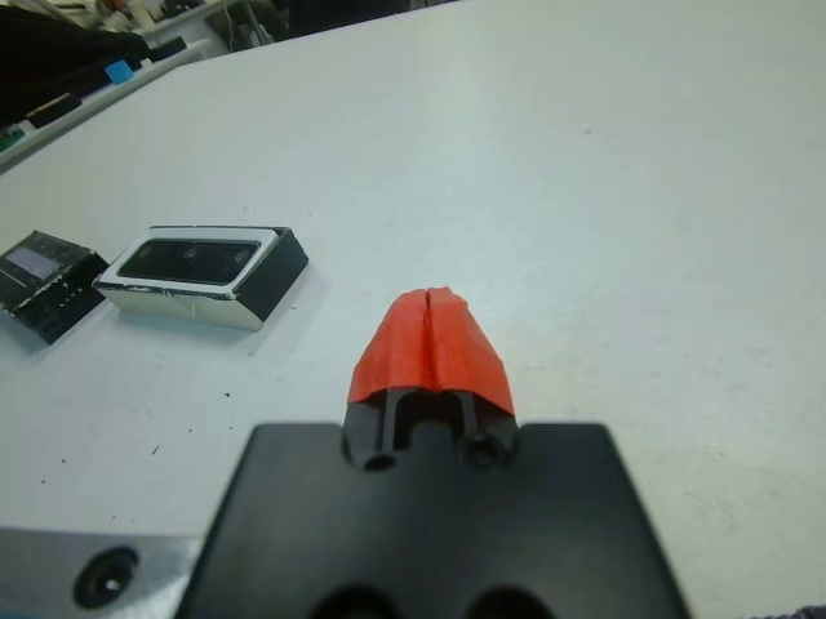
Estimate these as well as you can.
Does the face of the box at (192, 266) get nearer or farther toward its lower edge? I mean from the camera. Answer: nearer
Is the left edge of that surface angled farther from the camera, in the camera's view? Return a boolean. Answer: true
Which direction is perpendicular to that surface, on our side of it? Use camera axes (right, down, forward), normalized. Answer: (-0.28, -0.63, -0.72)
